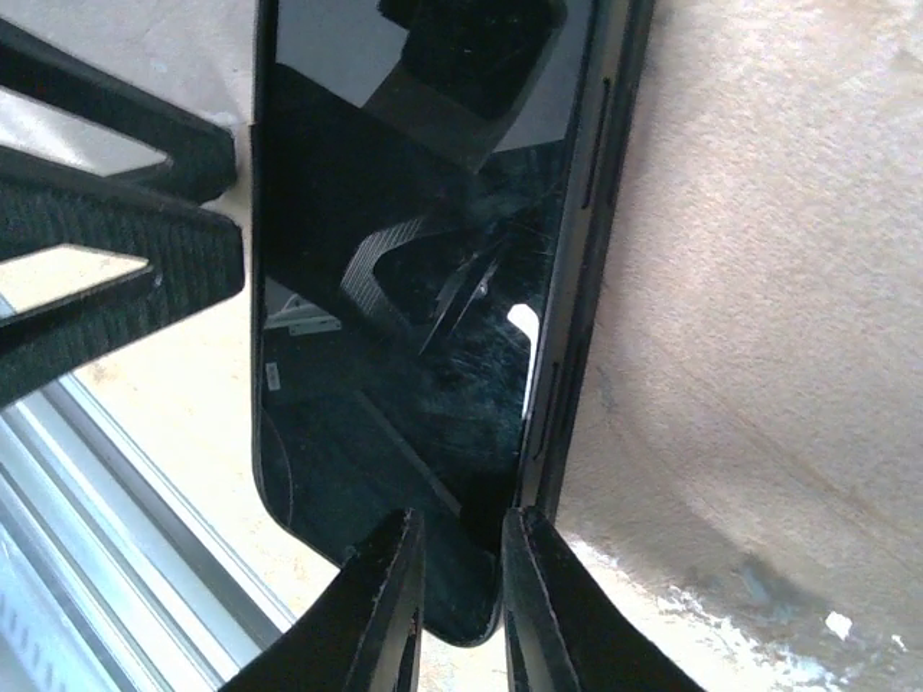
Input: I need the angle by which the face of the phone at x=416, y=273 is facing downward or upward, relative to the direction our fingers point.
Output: up by 16°
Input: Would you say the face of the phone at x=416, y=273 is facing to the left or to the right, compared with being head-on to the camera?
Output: left
